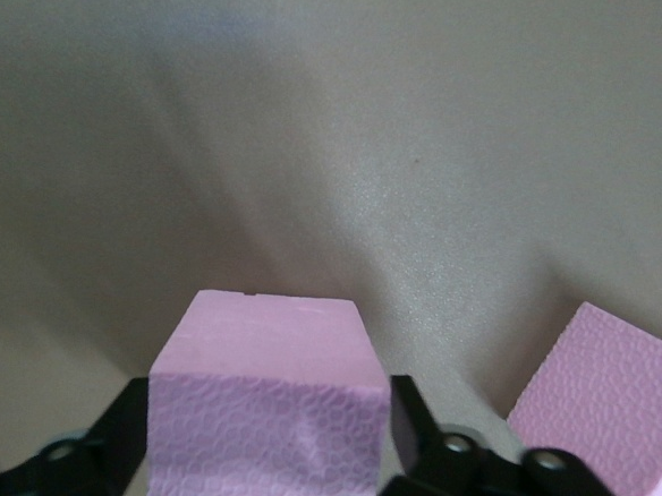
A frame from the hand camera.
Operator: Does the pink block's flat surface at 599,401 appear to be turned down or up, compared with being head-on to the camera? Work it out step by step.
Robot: Normal (right, down, forward): [-0.85, -0.48, -0.21]
Result: Up
